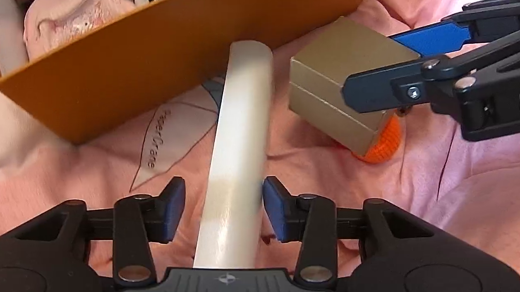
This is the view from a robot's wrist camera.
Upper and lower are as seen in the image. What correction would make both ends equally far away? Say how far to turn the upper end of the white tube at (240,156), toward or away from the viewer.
turn it 27° toward the viewer

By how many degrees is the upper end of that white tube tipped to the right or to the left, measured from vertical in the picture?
7° right

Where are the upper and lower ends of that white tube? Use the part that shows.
(254,40) and (224,272)

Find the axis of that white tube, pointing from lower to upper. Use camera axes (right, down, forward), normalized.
(0.08, -0.90, 0.43)

